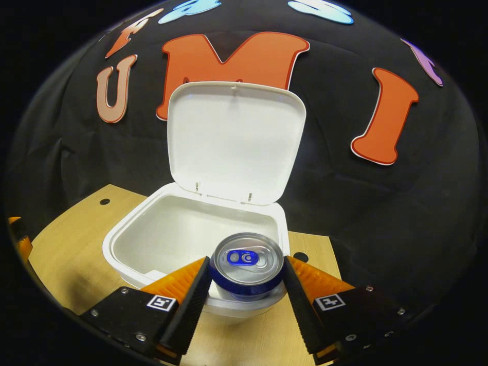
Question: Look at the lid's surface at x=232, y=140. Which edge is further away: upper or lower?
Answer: the lower edge

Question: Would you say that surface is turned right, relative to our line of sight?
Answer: no

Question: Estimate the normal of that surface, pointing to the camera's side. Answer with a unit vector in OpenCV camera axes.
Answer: (-0.19, 0.48, -0.86)

